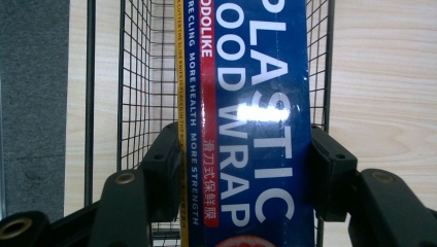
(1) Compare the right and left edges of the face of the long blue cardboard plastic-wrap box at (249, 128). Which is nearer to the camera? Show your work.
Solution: Normal (right, down, forward): [0.12, -0.05, -0.99]
Result: The left edge
